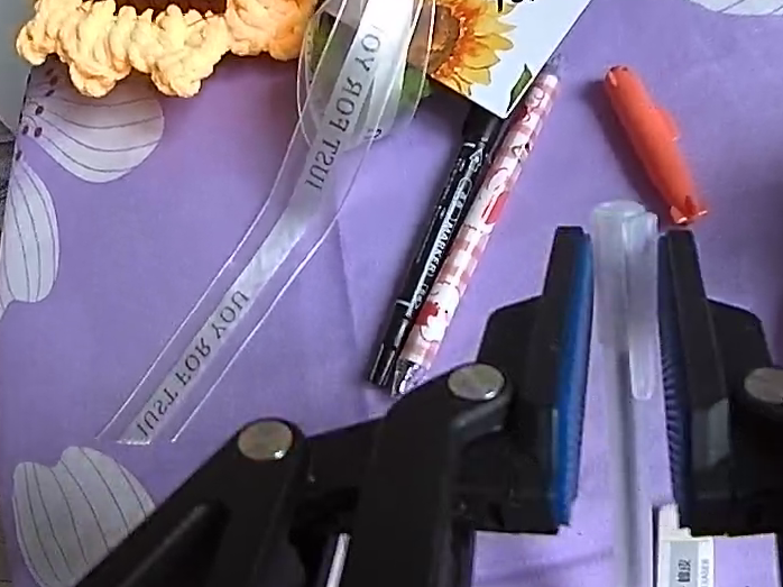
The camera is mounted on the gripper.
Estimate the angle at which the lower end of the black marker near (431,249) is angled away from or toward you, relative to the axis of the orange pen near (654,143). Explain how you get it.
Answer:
Ends: lower (372,385); upper (495,114)
Axis, upper to lower (right, down, forward): [-0.42, 0.89, -0.18]
Other ends: lower (694,220); upper (615,65)
Other axis, upper to lower: [0.23, 0.90, -0.37]
Result: away by 9 deg
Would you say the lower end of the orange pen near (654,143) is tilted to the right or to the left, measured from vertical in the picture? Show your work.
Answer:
Ends: lower (694,220); upper (615,65)
Result: right
